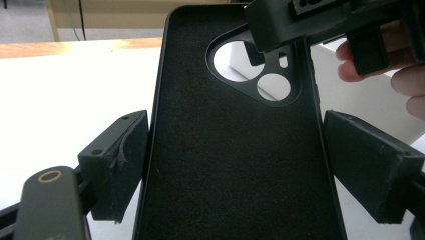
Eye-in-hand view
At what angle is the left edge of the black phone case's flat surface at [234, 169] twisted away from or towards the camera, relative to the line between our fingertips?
1 degree away from the camera
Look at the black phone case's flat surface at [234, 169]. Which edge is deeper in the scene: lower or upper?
The upper edge
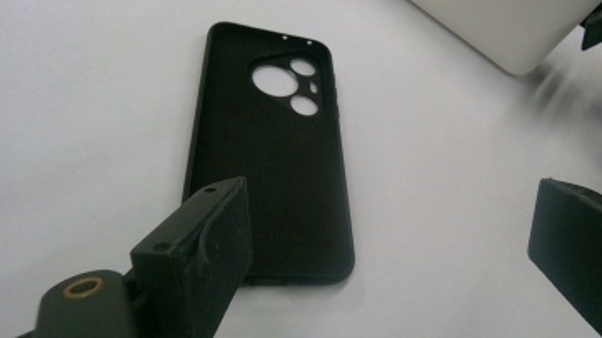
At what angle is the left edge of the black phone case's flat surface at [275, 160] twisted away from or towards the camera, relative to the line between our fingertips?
19 degrees towards the camera
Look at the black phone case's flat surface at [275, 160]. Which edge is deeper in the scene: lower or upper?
The upper edge
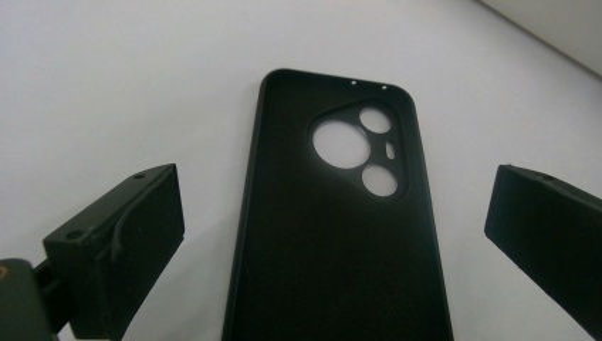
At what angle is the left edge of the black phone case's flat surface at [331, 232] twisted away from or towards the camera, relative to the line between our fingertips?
9 degrees towards the camera
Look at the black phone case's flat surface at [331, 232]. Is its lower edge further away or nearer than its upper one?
Nearer
